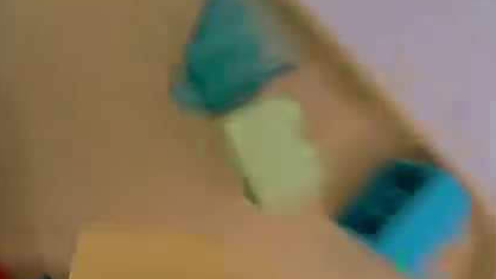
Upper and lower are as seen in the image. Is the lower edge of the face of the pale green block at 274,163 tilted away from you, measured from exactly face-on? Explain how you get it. Normal (right, down, forward): (0.28, 0.12, -0.95)
Result: Yes
